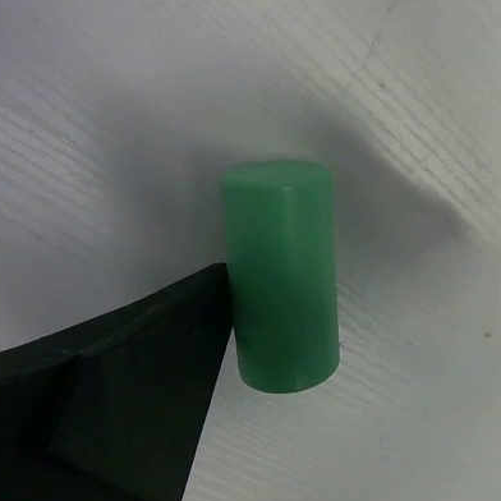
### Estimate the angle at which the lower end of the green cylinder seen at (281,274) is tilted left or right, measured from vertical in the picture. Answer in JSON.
{"direction": "right", "degrees": 5}

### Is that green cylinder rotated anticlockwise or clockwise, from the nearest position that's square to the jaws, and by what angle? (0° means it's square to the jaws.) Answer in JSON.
{"direction": "anticlockwise", "degrees": 2}

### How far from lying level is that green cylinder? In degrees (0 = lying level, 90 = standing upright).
3°

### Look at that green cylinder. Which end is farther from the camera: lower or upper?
lower

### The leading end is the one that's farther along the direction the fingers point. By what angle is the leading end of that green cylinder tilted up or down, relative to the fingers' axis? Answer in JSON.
{"direction": "up", "degrees": 55}

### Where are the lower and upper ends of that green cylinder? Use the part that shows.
(292,392) and (271,161)

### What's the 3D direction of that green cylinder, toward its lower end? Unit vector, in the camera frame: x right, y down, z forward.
[0.10, 0.96, 0.28]

